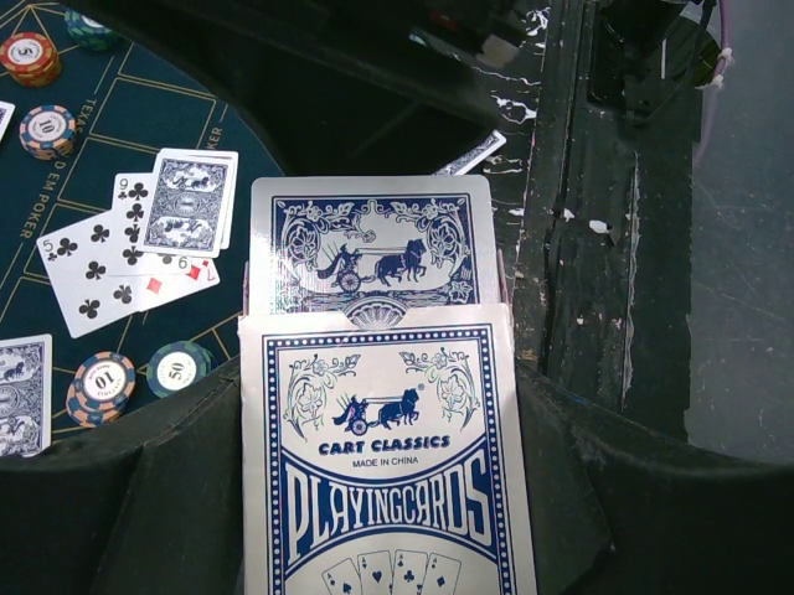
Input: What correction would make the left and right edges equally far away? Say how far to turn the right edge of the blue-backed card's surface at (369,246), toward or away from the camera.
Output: Turn it 1 deg toward the camera
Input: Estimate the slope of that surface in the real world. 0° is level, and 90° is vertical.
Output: 4 deg
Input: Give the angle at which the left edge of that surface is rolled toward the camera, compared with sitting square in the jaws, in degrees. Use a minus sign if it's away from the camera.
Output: 2
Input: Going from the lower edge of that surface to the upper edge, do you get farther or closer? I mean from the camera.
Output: Farther
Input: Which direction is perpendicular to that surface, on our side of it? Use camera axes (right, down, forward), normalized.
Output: x=0.06, y=-0.28, z=-0.96
